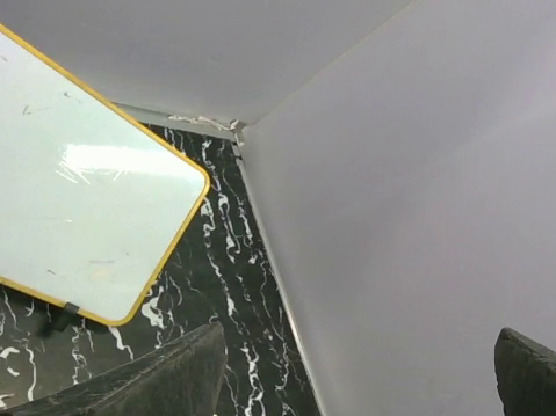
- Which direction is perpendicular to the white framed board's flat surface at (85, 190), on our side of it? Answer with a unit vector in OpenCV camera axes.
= [0.48, 0.06, -0.87]
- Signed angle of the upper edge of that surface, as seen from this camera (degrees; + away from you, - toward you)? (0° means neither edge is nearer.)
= -2
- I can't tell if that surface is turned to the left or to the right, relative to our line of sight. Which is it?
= to the right
